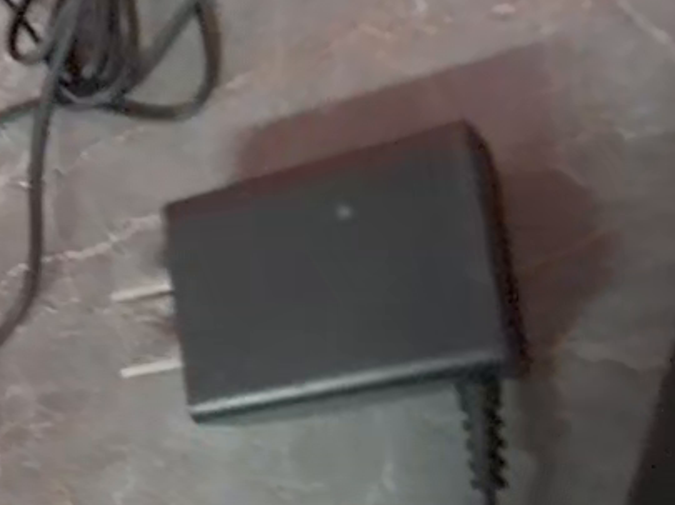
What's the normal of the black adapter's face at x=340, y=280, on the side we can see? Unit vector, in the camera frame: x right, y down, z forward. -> x=-0.33, y=-0.13, z=-0.94
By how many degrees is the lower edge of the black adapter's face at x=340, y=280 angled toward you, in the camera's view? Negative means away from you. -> 7
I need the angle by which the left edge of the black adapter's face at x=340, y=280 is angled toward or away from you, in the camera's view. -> 19 degrees away from me.
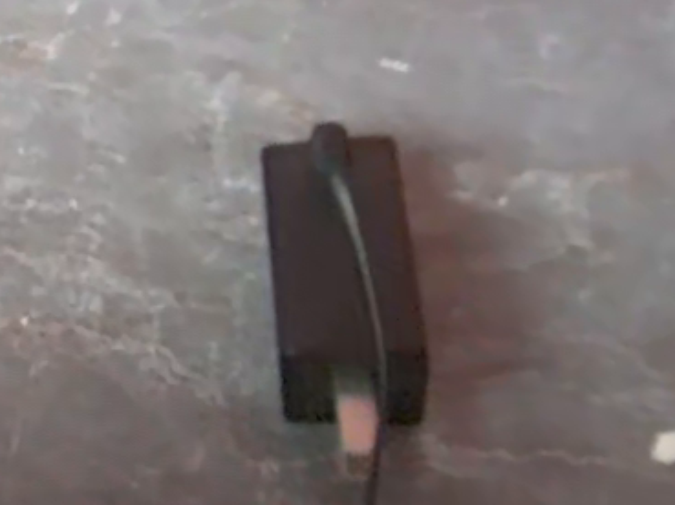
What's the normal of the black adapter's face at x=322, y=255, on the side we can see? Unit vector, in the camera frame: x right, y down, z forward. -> x=0.08, y=-0.48, z=-0.87
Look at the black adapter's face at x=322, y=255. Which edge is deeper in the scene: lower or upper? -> The upper edge.
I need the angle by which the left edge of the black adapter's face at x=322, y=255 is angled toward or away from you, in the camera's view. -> 5 degrees toward me.
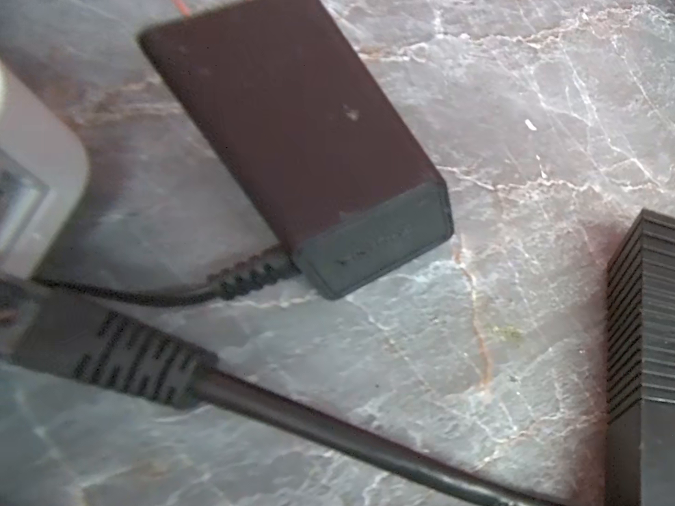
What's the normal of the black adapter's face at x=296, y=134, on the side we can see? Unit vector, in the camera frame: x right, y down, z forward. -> x=-0.18, y=-0.46, z=-0.87
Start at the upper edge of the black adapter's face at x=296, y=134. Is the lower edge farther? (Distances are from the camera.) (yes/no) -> No.
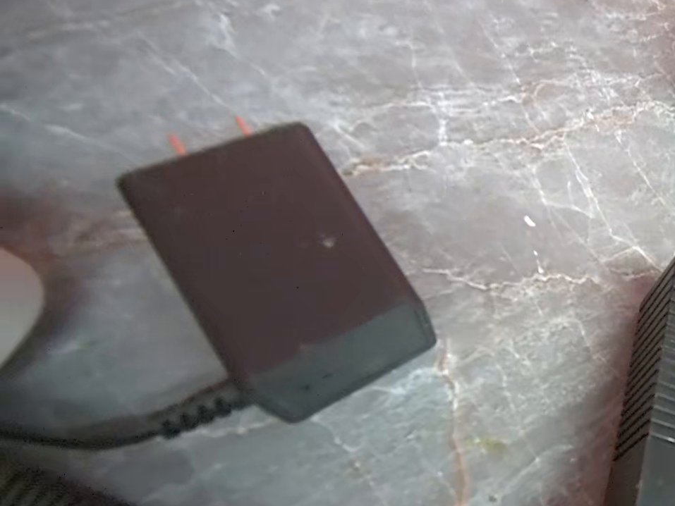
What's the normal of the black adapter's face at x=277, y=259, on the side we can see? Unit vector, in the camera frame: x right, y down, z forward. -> x=-0.20, y=-0.52, z=-0.83
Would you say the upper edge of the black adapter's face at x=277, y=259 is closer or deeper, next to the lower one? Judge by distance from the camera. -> Deeper.
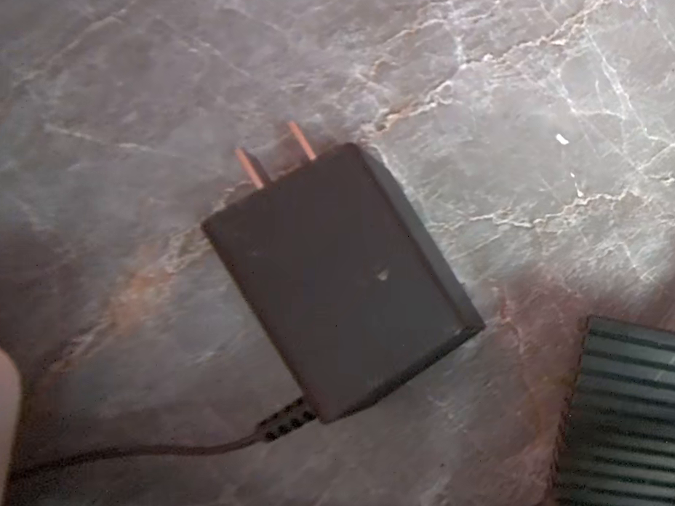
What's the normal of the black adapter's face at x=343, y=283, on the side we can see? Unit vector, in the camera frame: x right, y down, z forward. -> x=-0.38, y=-0.13, z=-0.91
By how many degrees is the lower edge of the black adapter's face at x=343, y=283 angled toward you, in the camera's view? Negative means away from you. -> 5
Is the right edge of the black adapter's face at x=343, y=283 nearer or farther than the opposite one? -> Nearer.
